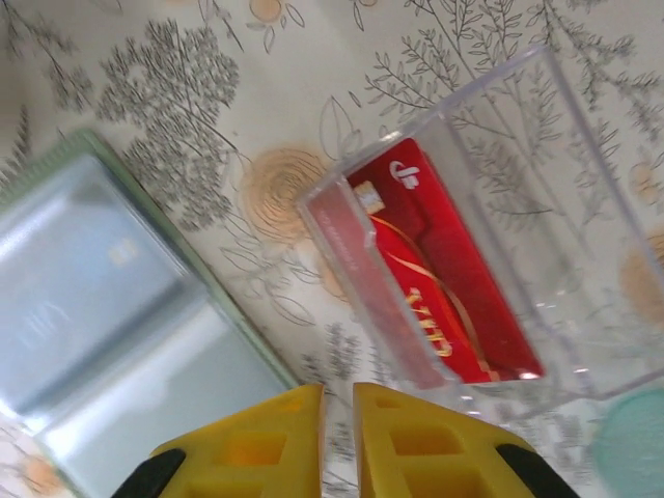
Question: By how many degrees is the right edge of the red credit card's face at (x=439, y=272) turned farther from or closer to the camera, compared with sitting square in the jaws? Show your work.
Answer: Normal (right, down, forward): [-0.59, 0.41, -0.70]
Line between the fingertips: [1.00, -0.02, -0.01]
Result: closer by 36°

